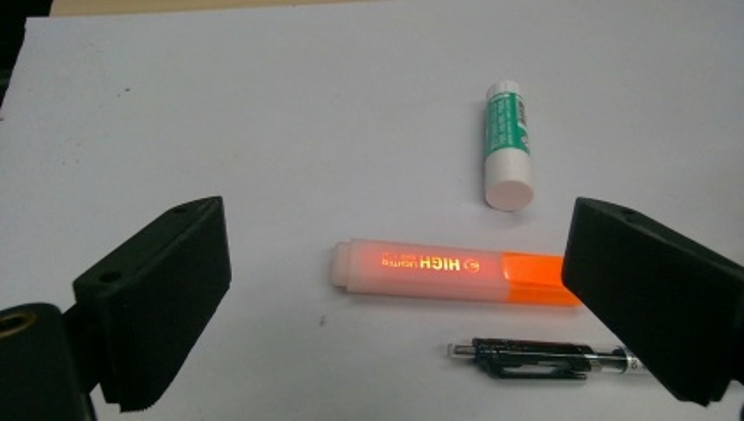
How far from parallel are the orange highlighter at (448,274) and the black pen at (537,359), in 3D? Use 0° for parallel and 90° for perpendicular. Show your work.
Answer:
Ends: left (331,264); right (580,286)
Axis, right to left (right, down, forward): (-0.99, -0.10, -0.09)
Other ends: right (642,366); left (448,354)
Other axis, left to right: (0.99, 0.10, 0.09)
Result: 0°
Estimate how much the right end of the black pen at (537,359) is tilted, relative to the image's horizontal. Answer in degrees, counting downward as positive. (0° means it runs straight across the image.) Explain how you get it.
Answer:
Ends: right (642,366); left (448,354)
Result: 4
